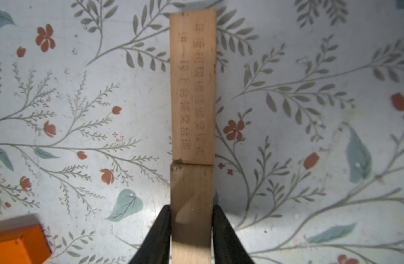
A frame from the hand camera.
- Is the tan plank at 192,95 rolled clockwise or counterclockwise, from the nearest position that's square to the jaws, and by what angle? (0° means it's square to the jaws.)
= 2° CCW.
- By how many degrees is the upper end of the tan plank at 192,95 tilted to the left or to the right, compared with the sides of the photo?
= 2° left.
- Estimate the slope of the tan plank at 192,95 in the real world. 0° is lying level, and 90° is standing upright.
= 1°.
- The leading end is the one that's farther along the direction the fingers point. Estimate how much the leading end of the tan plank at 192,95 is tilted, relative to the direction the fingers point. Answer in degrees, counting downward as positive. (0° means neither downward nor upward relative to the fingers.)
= -71
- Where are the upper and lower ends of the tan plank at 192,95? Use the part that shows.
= 190,9 and 194,165
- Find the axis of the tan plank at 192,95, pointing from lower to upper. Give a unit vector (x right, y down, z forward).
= (-0.02, -0.99, -0.14)
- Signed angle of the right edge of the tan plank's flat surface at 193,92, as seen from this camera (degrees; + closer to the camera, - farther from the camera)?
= 6
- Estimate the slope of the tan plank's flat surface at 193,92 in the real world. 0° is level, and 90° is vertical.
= 3°.
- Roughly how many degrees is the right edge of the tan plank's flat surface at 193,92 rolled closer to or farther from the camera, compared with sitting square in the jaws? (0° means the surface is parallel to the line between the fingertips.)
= 6° closer.
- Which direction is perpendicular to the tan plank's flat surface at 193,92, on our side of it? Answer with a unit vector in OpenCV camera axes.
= (-0.05, 0.14, -0.99)
